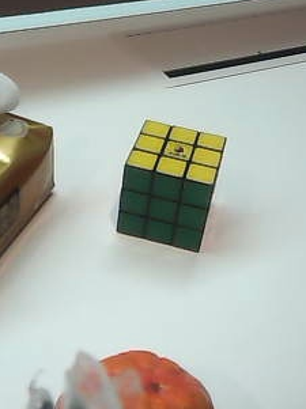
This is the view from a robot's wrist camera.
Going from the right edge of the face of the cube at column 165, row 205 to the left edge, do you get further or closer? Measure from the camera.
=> Further
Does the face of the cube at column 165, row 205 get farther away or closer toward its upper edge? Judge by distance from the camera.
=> Closer
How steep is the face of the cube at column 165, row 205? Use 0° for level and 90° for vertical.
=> 89 degrees
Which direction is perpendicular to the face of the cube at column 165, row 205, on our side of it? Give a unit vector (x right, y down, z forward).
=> (-0.22, 0.61, -0.76)
